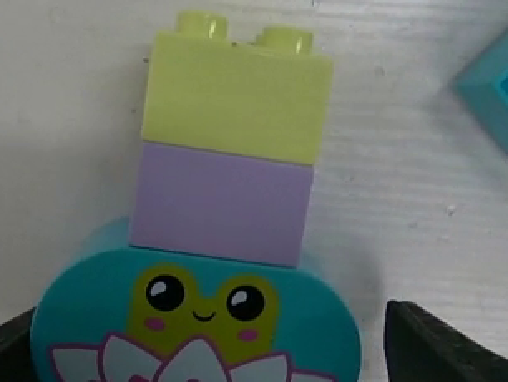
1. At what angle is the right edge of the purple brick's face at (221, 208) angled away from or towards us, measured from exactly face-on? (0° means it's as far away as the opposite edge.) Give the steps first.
Normal (right, down, forward): (0.08, 0.10, -0.99)
Result: away from us by 2 degrees
